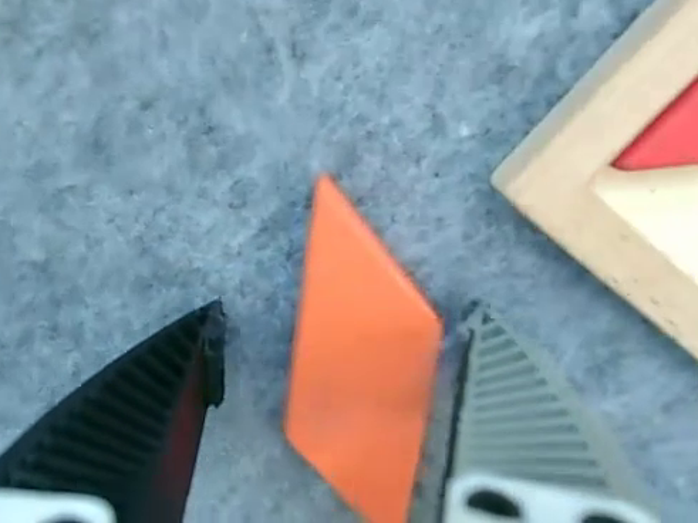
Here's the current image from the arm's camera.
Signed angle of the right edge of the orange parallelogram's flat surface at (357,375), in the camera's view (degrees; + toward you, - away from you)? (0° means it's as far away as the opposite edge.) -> -4
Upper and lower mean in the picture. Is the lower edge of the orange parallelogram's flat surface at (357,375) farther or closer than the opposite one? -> farther
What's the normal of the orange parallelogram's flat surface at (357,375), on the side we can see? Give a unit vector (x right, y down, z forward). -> [0.06, 0.47, -0.88]
